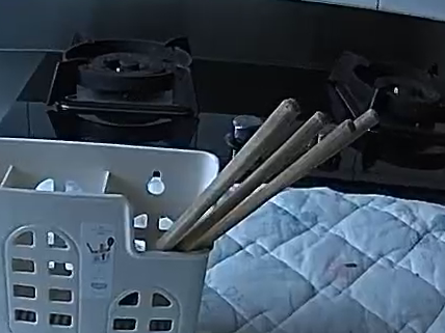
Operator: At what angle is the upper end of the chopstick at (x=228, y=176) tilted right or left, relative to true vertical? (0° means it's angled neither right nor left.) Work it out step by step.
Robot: Ends: upper (x=296, y=101); lower (x=158, y=250)
Axis, lower to upper (right, down, forward): x=0.45, y=-0.50, z=-0.74
Up: x=0.10, y=-0.89, z=-0.44
Result: Right by 26 deg.
